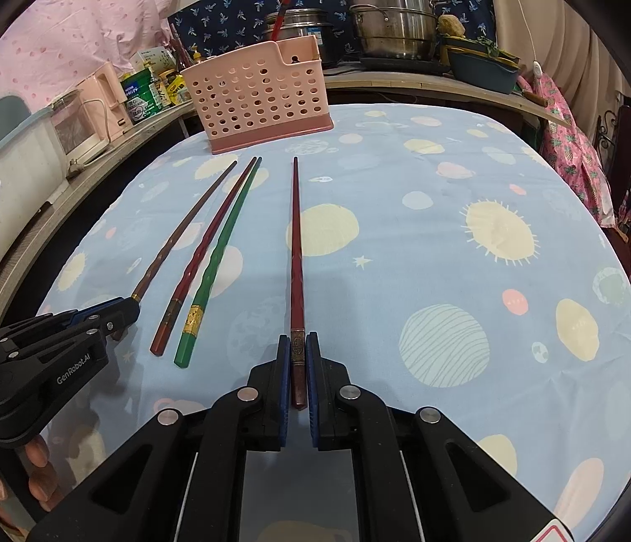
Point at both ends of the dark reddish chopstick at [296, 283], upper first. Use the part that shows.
[295, 156] and [298, 409]
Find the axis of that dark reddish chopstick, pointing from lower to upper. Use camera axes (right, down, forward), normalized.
[-0.06, -0.75, 0.66]
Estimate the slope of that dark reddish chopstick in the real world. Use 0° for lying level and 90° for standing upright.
1°
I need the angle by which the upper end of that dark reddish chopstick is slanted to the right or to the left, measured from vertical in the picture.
left by 1°
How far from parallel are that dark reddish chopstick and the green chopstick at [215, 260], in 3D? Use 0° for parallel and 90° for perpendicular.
6°
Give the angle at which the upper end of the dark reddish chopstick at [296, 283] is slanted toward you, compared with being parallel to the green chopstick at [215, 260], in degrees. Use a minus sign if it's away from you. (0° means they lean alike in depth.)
-2
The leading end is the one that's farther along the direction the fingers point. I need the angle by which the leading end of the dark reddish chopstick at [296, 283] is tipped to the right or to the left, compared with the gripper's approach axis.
left by 1°
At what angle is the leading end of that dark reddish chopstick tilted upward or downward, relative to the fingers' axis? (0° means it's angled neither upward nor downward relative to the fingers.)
up by 36°
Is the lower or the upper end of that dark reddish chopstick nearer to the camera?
lower
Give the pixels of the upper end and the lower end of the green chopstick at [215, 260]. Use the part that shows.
[260, 157] and [180, 367]
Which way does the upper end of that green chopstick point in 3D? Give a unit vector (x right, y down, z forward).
[0.05, -0.77, 0.64]
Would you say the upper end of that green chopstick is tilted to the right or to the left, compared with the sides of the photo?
right
